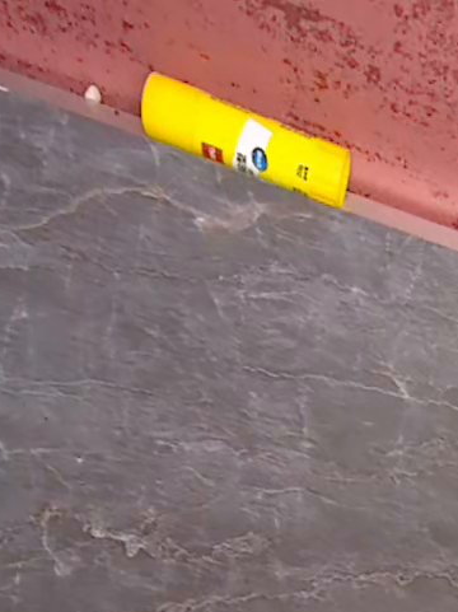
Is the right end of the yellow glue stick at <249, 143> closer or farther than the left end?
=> Closer
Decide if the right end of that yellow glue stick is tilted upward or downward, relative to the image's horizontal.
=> Down
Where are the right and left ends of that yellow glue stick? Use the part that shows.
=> <348, 181> and <142, 102>
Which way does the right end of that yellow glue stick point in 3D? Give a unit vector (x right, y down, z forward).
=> (0.94, 0.24, -0.24)
